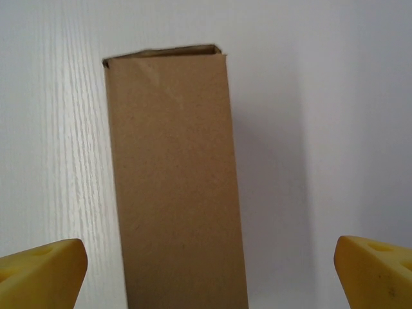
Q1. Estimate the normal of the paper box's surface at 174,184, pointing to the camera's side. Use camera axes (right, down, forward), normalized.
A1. (0.04, -0.02, -1.00)

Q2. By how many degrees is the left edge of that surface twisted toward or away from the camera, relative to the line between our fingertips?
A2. 3° toward.

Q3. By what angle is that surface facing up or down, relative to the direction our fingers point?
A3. 27° up.

